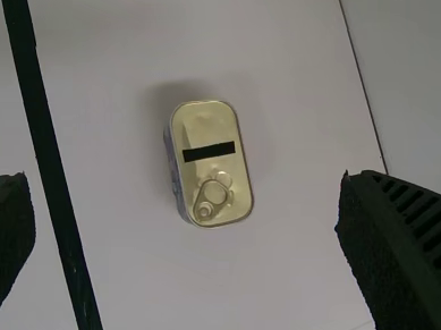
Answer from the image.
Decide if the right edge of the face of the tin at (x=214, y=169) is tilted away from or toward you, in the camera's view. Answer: away from me
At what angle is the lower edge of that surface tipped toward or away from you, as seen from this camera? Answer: 6° toward me
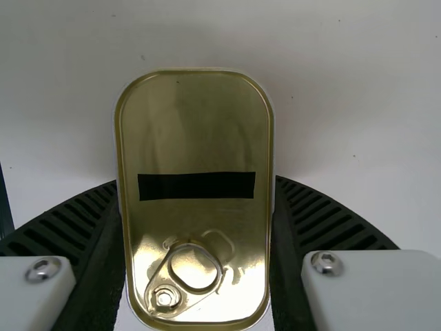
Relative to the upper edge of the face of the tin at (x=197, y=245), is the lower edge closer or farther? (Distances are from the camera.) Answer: farther
